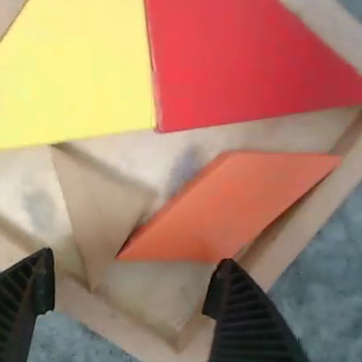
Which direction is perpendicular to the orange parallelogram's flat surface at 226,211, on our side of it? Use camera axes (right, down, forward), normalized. x=0.29, y=0.33, z=-0.90
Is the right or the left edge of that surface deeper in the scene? the right edge
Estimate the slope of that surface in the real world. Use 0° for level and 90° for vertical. 11°
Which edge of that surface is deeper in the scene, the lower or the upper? the lower edge
